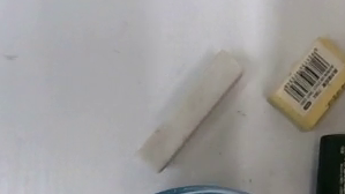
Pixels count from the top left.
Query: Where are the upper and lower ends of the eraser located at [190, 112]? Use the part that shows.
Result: [233, 58] and [148, 164]
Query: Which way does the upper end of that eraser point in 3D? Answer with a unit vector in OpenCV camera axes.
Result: (0.63, -0.77, 0.05)
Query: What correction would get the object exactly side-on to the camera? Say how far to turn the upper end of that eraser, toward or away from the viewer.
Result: Turn it 3° toward the viewer
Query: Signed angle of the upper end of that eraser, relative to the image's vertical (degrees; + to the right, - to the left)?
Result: 39
